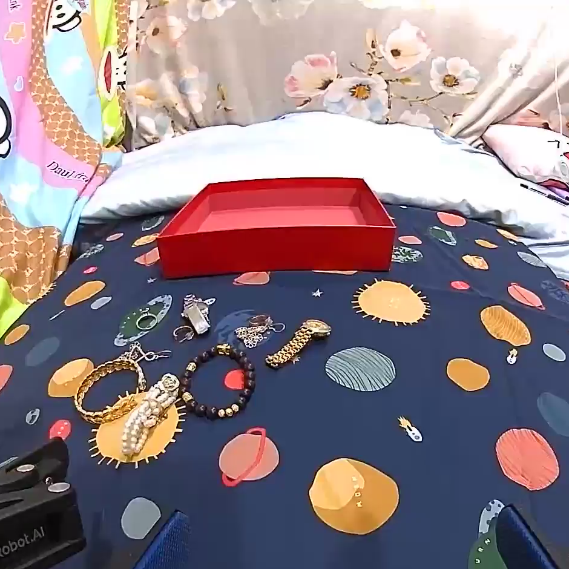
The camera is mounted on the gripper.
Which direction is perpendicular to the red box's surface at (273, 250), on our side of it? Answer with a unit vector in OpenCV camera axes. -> (-0.01, 0.50, -0.87)
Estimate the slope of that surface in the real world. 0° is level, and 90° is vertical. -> 89°
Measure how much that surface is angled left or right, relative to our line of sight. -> Left by 2°
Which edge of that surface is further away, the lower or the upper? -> The lower edge
